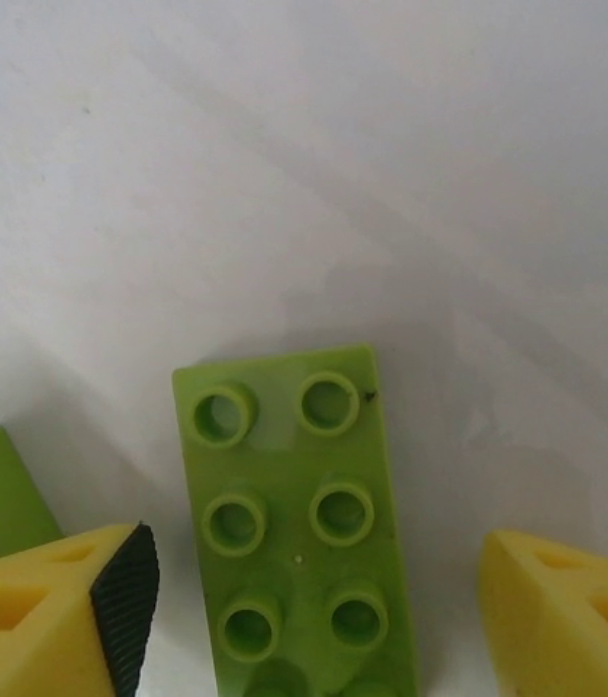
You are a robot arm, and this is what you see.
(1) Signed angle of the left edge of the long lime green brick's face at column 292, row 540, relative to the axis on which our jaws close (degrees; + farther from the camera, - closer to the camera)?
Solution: 6
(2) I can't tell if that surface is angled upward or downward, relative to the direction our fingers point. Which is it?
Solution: Up.
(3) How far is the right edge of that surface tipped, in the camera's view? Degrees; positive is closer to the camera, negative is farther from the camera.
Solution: 9
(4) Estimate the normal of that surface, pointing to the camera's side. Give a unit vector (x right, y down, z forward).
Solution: (-0.12, 0.03, -0.99)
